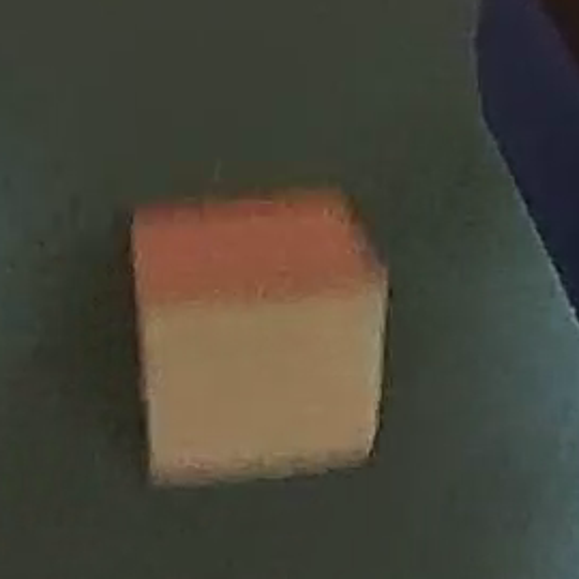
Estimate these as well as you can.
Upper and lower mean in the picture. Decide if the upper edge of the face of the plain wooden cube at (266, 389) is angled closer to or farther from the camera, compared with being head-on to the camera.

closer to the camera

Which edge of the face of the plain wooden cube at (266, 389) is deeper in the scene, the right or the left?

the right edge

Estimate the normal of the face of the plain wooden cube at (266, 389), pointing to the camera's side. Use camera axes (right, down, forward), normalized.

[0.16, 0.53, -0.83]

